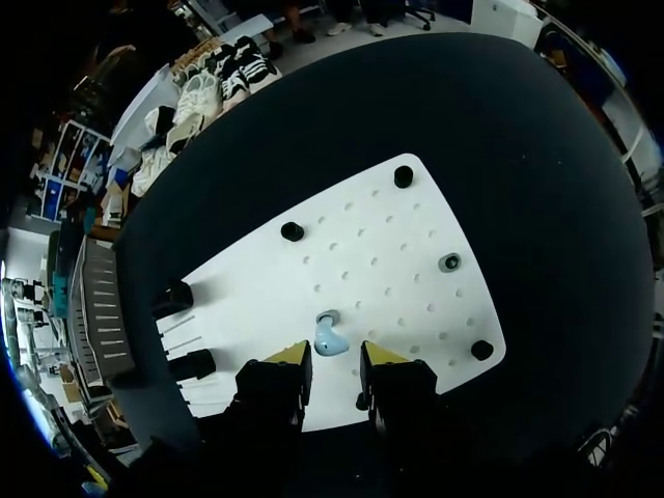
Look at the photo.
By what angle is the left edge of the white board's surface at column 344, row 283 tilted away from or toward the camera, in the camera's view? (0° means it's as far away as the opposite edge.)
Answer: Away from the camera by 11°.
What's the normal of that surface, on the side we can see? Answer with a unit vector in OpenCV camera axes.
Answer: [-0.25, -0.15, -0.96]
